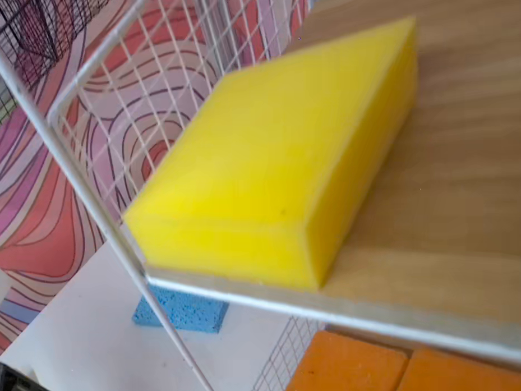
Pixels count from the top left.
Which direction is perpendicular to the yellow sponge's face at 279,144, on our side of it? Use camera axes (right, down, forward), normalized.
[-0.33, -0.73, -0.60]

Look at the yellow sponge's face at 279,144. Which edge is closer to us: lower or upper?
The lower edge.

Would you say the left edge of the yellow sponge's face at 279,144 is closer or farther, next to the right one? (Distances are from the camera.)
Farther.

